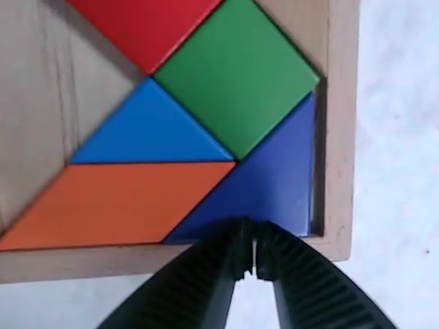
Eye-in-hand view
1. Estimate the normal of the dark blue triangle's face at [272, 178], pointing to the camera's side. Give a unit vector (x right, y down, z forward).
(-0.01, 0.24, -0.97)
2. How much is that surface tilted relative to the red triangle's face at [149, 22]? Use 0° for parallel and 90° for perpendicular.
1 degree
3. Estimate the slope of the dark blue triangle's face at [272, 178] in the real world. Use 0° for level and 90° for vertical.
9 degrees
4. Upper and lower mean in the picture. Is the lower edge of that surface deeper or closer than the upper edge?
deeper
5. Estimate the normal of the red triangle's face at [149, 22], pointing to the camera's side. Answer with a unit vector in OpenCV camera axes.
(0.01, 0.24, -0.97)
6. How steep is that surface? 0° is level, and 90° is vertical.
9 degrees
